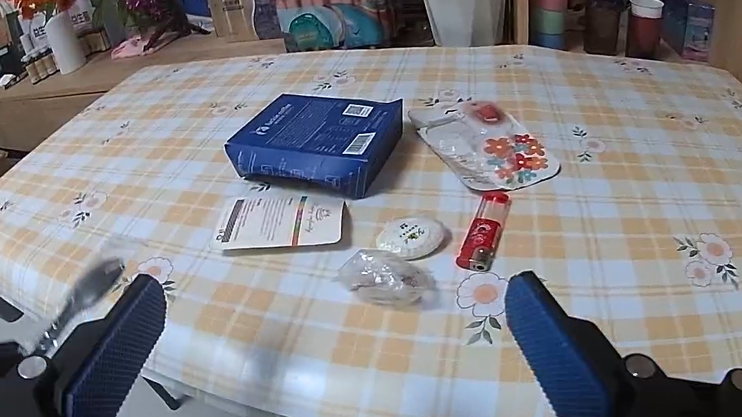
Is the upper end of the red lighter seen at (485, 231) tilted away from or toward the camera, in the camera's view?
away
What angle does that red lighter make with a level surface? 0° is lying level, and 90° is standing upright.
4°
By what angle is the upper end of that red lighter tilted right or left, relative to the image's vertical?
20° right
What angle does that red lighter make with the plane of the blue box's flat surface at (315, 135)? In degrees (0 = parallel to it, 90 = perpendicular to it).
2°
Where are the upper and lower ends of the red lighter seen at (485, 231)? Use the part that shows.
(500, 190) and (470, 271)
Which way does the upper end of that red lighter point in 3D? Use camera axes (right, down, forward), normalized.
[0.43, -0.56, 0.71]
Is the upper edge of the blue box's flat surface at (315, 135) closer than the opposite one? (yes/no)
no
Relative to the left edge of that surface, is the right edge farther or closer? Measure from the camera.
closer
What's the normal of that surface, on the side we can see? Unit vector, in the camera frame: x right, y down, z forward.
[-0.08, -0.78, -0.63]
